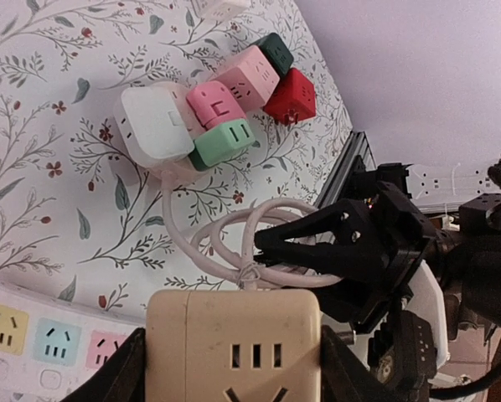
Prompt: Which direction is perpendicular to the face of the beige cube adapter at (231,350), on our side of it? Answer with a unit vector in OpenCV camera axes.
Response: [-0.02, -0.39, -0.92]

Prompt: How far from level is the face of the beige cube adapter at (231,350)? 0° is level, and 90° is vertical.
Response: 51 deg

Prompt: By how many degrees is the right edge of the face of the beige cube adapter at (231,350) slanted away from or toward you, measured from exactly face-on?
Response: Toward by 4 deg

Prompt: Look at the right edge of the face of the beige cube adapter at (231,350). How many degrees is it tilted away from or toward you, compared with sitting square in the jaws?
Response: Toward by 5 deg

